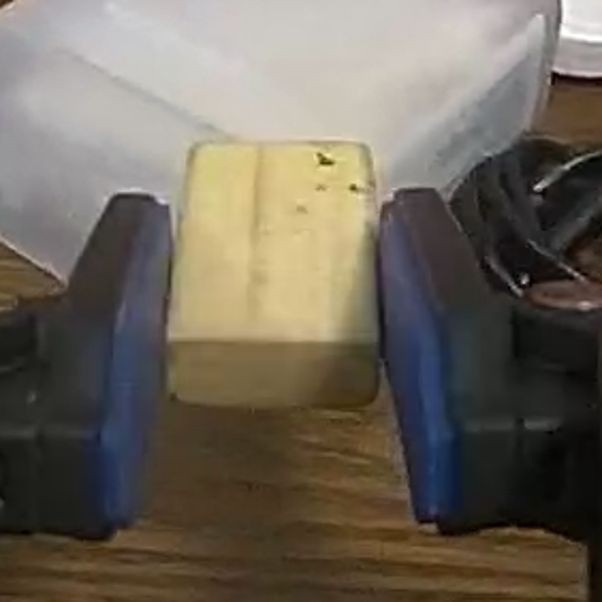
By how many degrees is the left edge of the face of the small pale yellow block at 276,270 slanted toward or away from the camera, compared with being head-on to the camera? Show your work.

Normal (right, down, forward): x=-0.02, y=-0.69, z=-0.72
Result: 3° away from the camera

